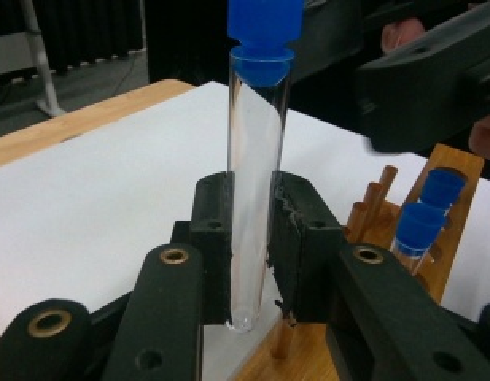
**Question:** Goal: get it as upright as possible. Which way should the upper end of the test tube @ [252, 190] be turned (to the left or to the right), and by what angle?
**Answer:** Turn it to the right by 4°.

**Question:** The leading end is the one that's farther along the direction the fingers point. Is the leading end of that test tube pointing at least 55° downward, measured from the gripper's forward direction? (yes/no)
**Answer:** Yes.

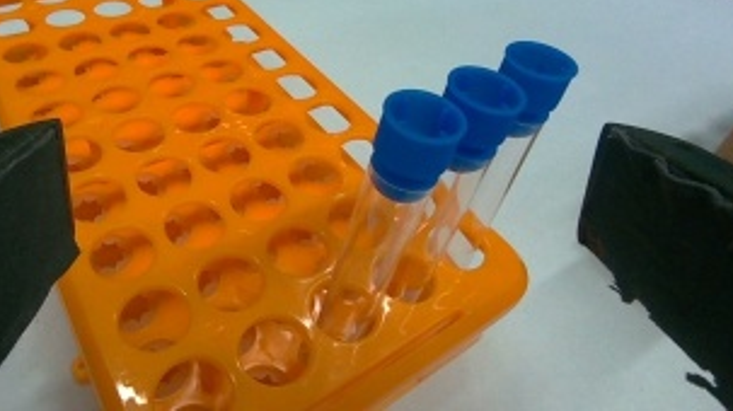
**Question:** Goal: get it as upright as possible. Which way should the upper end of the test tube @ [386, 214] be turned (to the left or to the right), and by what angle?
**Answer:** 0°.

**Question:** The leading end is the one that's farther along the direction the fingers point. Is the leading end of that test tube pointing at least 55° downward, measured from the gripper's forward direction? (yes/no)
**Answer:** Yes.

